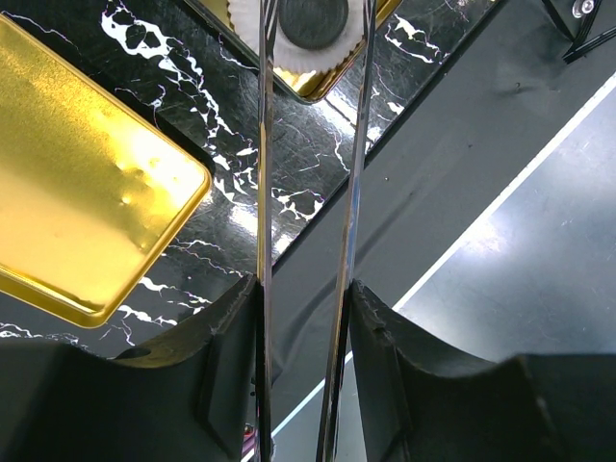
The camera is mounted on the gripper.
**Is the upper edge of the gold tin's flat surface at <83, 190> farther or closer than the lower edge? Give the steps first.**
Normal (right, down, forward): x=0.17, y=0.40, z=-0.90
Result: Closer

